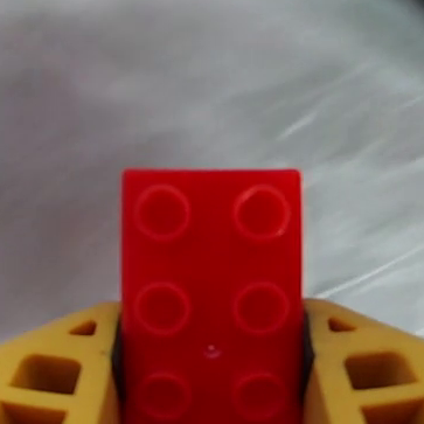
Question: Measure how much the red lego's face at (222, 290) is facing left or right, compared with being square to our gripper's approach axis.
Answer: Right by 4 degrees.

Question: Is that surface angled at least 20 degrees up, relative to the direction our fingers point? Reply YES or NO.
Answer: YES

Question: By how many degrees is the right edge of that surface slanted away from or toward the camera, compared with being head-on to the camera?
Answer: Away by 4 degrees.

